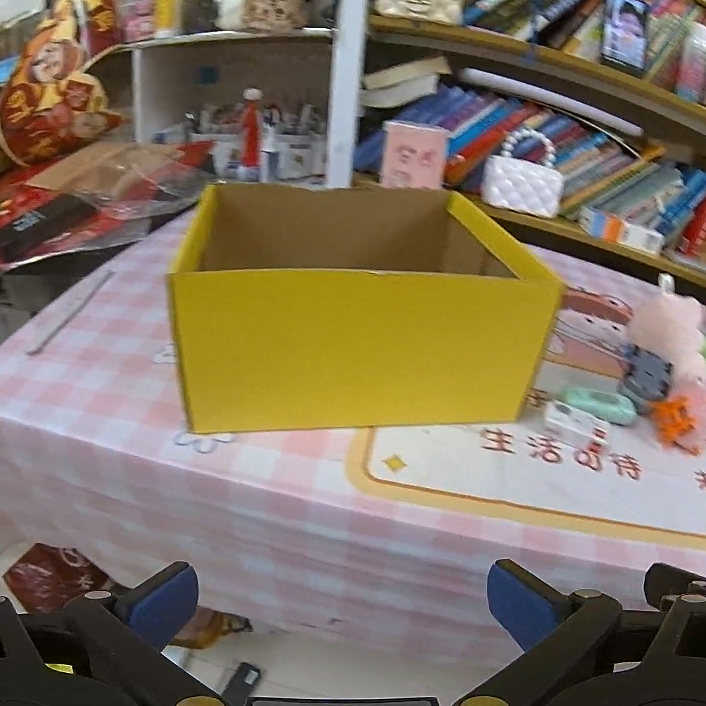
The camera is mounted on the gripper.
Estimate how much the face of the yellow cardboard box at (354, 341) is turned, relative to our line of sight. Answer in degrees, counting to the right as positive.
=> 11
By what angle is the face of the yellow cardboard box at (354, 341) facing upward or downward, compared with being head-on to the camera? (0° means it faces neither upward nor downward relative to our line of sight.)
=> 33 degrees down
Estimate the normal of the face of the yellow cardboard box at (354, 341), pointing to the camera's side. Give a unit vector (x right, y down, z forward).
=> x=0.15, y=0.56, z=-0.81
